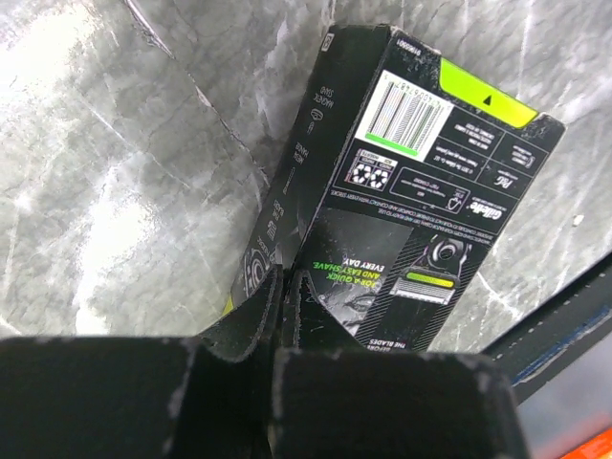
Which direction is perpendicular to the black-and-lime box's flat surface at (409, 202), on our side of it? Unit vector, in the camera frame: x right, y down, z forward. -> (0.30, 0.47, -0.83)
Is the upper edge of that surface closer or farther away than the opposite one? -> Closer.
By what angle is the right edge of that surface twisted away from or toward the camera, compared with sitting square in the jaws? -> Away by 18 degrees.
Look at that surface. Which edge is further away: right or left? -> Right.
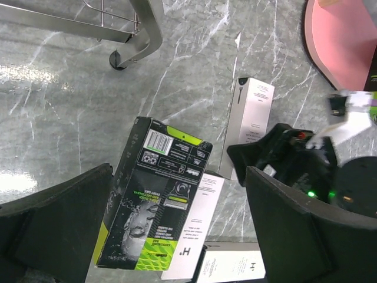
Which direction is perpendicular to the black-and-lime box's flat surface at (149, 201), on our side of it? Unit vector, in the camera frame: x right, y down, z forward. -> (0.49, 0.14, -0.86)
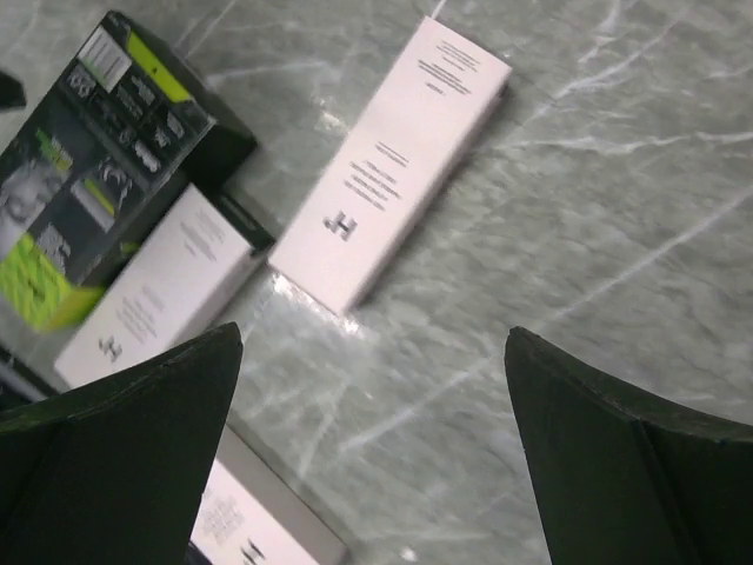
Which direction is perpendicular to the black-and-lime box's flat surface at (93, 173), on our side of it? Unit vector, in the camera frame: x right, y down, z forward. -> (-0.23, 0.06, -0.97)
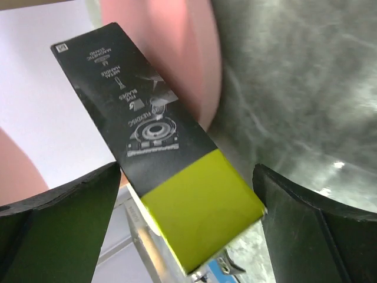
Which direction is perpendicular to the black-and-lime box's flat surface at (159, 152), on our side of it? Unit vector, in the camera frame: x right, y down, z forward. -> (-0.01, -0.44, -0.90)
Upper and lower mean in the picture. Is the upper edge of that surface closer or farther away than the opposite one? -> Farther away.
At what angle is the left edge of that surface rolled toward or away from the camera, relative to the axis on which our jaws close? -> Toward by 1 degree.
